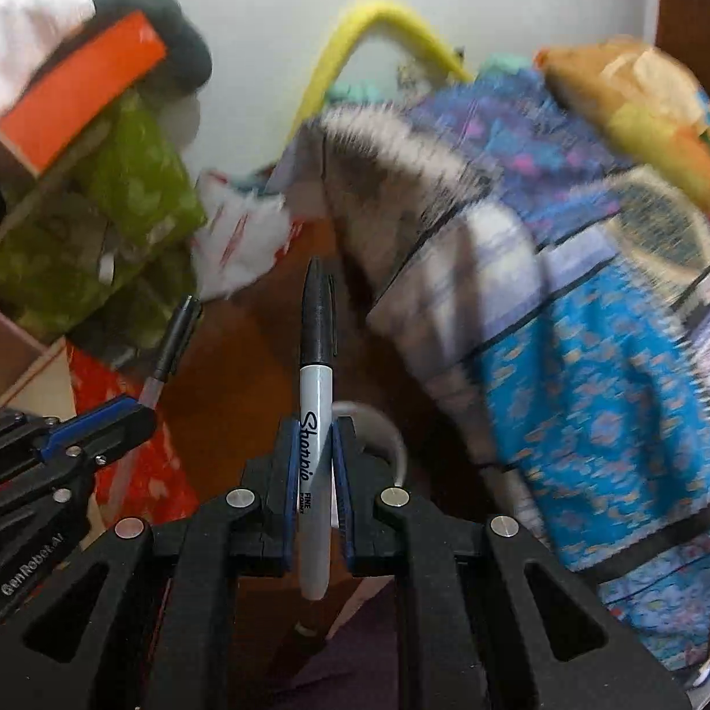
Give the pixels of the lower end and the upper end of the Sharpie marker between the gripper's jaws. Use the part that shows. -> 313,600 and 318,257
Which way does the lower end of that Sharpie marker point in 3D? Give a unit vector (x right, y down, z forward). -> (0.03, 0.94, -0.34)
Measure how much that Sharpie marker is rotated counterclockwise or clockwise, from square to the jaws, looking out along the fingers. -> Clockwise by 1 degree
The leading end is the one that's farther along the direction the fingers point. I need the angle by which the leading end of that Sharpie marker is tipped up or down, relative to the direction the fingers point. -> Up by 53 degrees
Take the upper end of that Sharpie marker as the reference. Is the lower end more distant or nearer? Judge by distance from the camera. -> Nearer
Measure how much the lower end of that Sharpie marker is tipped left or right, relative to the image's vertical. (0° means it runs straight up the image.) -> Left by 1 degree
